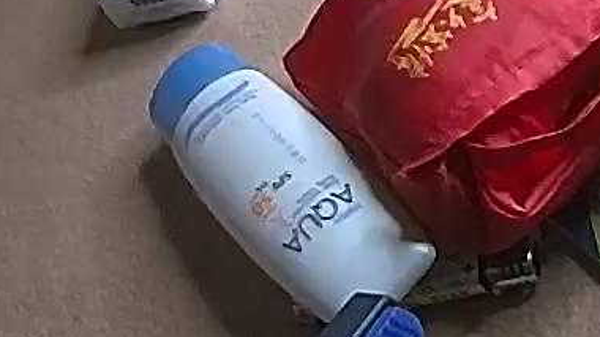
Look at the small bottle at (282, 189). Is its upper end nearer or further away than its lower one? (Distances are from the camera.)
Further away.
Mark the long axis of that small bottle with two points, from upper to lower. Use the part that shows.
(177, 60) and (394, 312)
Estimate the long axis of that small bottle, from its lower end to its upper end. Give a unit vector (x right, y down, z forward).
x=-0.48, y=-0.51, z=0.71
